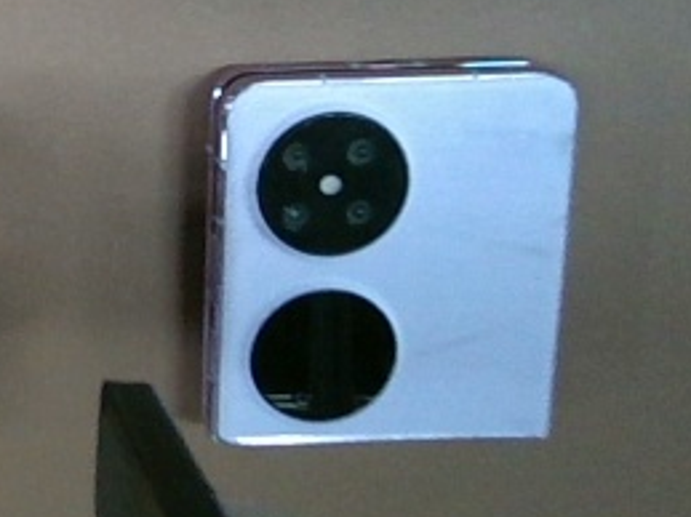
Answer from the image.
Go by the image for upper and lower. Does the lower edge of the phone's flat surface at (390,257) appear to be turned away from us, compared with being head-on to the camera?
yes

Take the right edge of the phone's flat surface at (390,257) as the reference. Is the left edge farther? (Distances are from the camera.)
no

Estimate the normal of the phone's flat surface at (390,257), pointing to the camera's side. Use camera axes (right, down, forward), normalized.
x=0.36, y=0.36, z=-0.86

